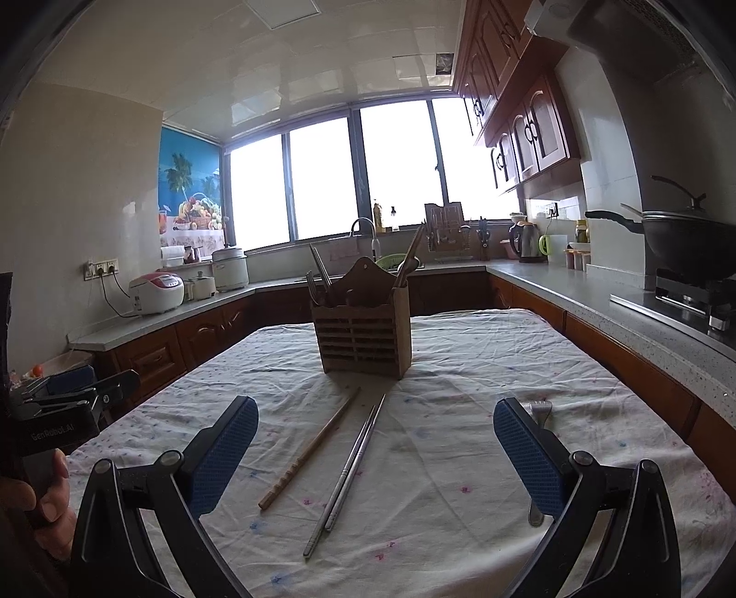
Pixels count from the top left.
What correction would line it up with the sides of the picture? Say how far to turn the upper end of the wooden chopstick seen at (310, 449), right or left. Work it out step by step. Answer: Ends: upper (360, 387); lower (260, 508)
Result: Turn it 40 degrees left.
